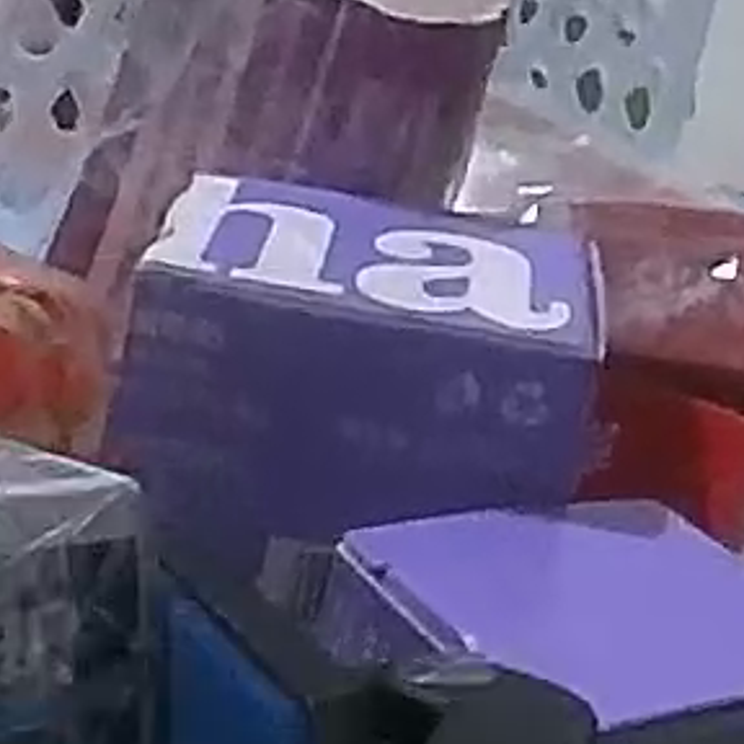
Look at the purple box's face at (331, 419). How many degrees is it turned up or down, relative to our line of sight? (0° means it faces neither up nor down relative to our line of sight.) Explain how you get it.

Normal (right, down, forward): [-0.05, 0.14, -0.99]
Result: Down by 10 deg.

